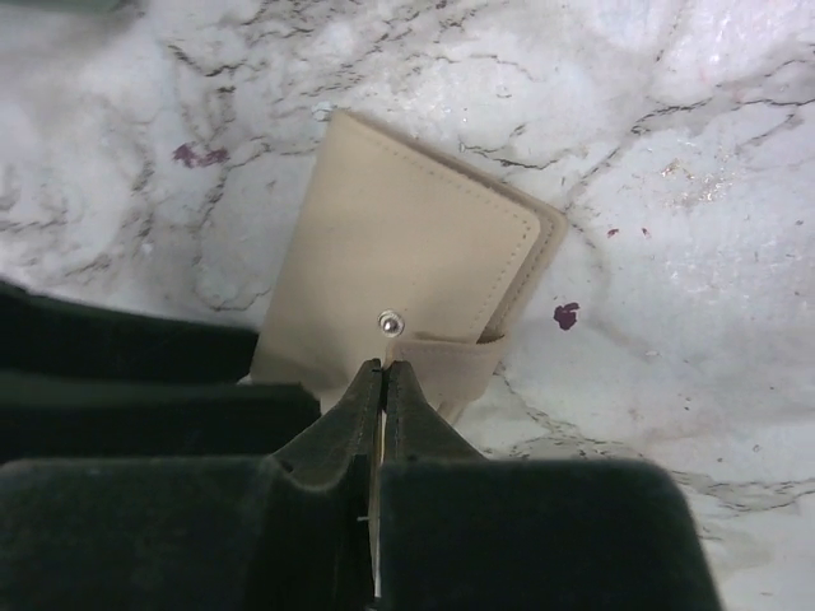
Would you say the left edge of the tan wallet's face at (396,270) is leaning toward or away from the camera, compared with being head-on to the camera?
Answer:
Away.
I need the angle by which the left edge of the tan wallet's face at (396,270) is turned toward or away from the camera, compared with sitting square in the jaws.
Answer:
Away by 25°.
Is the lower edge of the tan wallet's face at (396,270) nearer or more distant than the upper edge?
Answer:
More distant.
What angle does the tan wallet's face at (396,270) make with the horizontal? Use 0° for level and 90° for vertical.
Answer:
10°.
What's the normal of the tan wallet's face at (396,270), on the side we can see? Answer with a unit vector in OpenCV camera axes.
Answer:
(-0.44, 0.20, -0.87)
